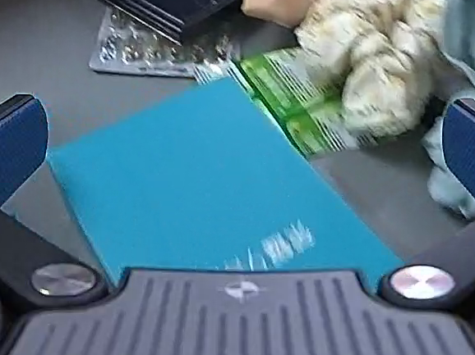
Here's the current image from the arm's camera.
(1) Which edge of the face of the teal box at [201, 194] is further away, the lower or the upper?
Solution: upper
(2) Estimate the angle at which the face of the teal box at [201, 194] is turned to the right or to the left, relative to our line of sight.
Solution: 3° left
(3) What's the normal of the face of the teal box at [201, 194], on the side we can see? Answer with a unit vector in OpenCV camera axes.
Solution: [0.00, -0.56, -0.83]
